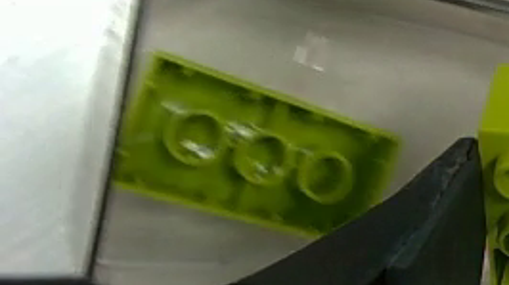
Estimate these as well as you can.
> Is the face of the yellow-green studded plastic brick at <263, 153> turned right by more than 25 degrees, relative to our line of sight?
no
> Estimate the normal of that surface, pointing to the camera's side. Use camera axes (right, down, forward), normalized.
(0.24, 0.04, -0.97)
